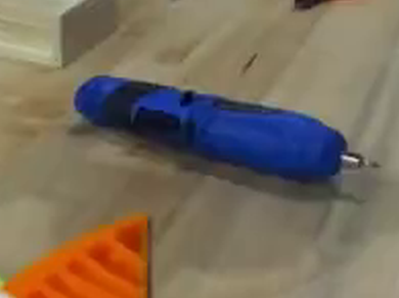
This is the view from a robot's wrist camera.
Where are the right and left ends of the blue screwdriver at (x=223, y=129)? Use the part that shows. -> (x=374, y=168) and (x=77, y=91)
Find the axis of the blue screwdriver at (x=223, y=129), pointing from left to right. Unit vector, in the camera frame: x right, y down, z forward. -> [0.90, 0.25, -0.36]
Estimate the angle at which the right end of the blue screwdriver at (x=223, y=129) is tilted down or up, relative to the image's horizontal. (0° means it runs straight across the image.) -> 15° down
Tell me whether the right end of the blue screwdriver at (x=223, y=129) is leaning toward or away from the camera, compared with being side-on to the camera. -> Toward
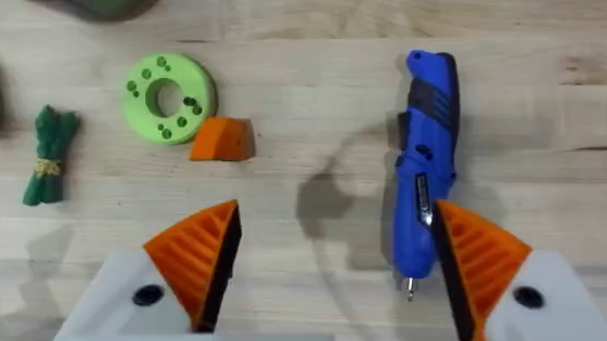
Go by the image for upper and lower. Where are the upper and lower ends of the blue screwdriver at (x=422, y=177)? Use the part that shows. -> (x=443, y=51) and (x=402, y=299)
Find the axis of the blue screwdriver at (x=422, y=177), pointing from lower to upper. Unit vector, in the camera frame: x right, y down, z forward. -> [0.16, -0.99, 0.00]
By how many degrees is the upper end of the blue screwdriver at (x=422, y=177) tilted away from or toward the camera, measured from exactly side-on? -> 2° away
